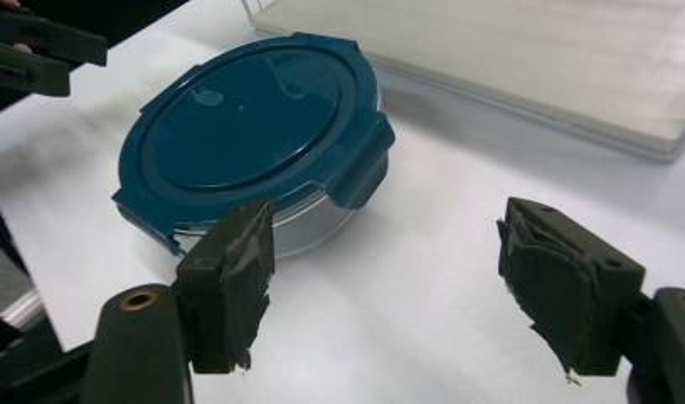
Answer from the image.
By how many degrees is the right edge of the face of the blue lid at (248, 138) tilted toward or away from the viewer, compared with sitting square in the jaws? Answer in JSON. {"direction": "toward", "degrees": 13}
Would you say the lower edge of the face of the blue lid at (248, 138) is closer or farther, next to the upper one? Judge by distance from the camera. Closer.
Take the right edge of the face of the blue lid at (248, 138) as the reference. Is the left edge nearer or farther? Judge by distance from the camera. Farther.
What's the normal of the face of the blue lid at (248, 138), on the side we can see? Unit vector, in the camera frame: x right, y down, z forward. x=-0.25, y=-0.56, z=-0.79
